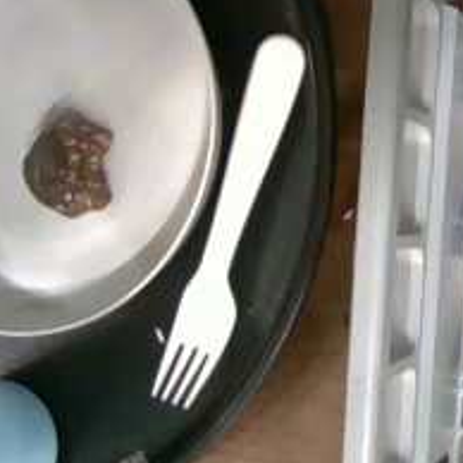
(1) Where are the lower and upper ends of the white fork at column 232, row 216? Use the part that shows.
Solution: column 176, row 405 and column 286, row 36
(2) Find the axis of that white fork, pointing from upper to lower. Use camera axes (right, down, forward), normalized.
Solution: [-0.26, 0.94, 0.20]
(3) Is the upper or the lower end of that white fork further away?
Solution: the lower end
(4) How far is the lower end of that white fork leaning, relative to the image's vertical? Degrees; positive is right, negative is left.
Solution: -17
